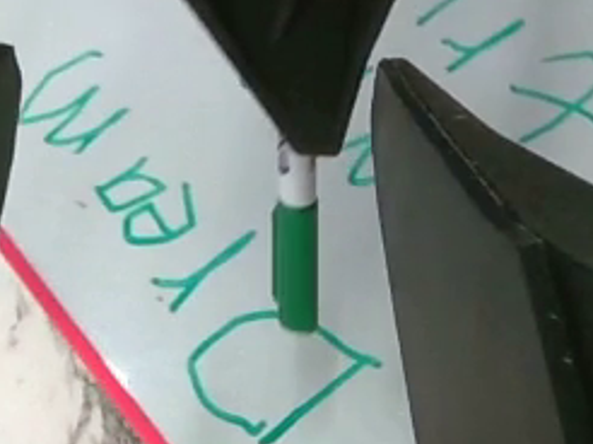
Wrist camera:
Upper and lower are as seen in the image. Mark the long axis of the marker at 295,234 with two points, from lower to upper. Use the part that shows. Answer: 295,331 and 296,141
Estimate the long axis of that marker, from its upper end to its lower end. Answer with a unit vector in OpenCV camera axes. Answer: [-0.01, 0.75, 0.66]
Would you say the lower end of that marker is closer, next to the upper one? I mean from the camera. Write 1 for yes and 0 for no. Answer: 0
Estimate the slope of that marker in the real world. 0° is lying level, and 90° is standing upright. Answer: 40°
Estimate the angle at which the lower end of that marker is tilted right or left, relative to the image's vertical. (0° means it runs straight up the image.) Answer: 0°
